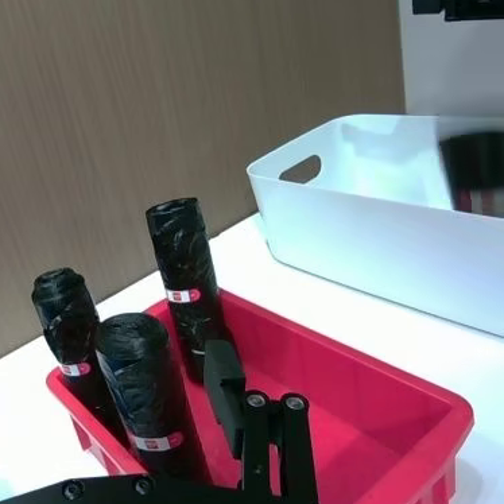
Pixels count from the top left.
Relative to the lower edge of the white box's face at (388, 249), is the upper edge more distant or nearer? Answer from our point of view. Nearer.
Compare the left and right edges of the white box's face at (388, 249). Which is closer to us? Right.
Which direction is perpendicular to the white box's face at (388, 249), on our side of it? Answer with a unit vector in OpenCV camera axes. x=-0.68, y=0.52, z=-0.53
